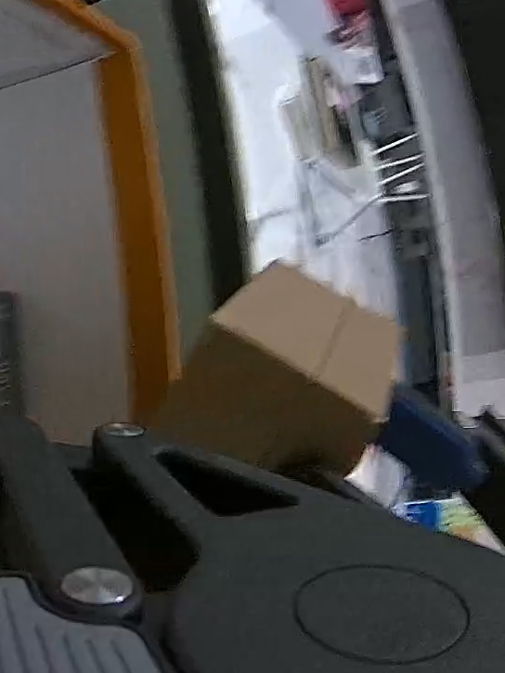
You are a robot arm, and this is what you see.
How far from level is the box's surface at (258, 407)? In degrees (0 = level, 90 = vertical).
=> 83 degrees
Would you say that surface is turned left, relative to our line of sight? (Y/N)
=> Y
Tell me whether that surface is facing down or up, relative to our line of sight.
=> down
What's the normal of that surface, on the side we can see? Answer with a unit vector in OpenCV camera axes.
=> [-0.14, 0.37, -0.92]
